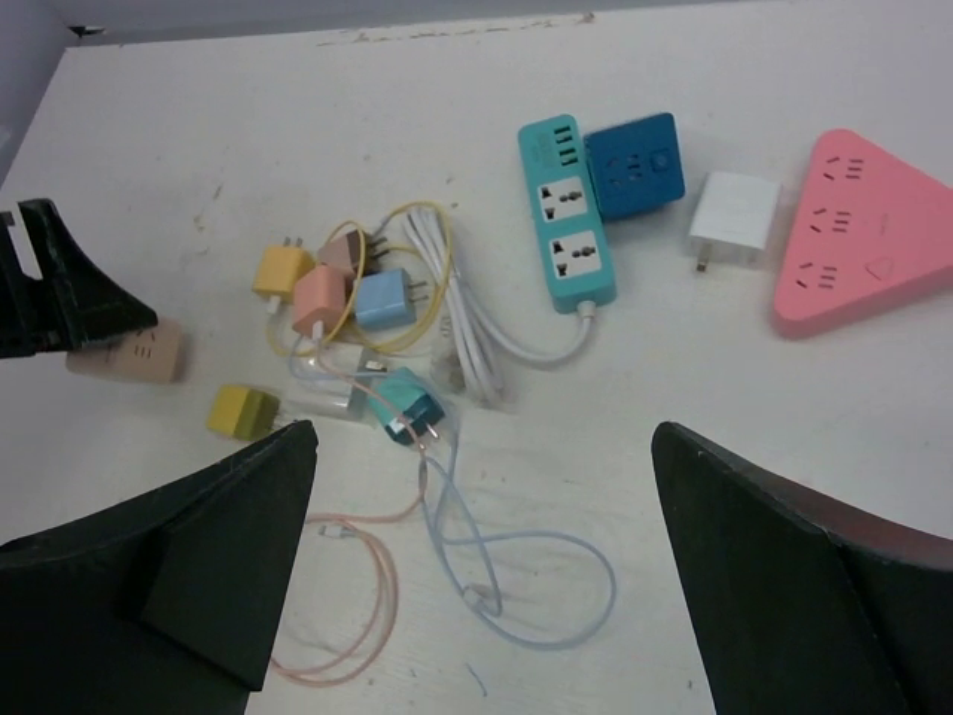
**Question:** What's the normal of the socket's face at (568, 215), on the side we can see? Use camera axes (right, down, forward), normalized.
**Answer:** (-0.29, -0.31, -0.91)

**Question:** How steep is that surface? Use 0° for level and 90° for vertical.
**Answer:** 1 degree

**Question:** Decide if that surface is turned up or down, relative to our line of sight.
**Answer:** Up

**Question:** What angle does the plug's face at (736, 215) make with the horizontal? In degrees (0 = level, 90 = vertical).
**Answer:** 2 degrees

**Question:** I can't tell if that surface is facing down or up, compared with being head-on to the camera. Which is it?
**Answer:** Up

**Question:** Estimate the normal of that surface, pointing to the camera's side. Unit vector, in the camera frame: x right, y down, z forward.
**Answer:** (-0.30, -0.34, -0.89)

